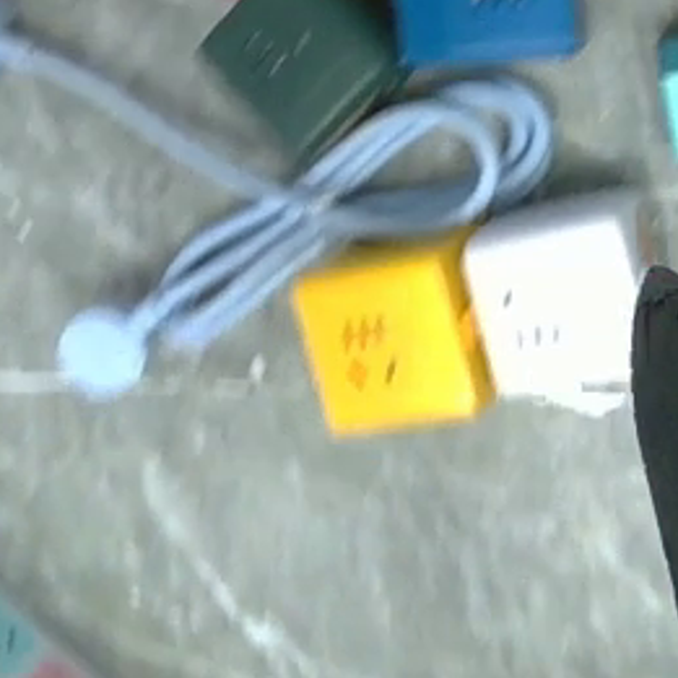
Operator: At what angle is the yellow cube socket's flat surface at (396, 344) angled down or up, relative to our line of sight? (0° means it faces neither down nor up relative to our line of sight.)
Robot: 19 deg down.
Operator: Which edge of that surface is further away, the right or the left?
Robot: Left.
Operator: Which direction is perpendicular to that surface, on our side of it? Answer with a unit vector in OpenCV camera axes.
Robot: [-0.40, 0.30, -0.87]
